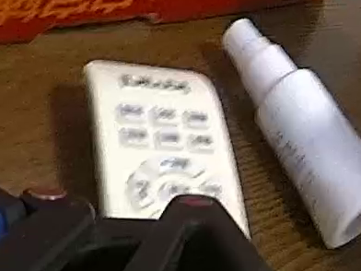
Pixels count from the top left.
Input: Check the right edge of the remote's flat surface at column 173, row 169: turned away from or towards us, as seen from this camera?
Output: Away
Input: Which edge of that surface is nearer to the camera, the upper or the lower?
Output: Lower
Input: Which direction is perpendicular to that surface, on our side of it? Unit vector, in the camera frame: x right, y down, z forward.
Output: (0.40, -0.62, -0.68)
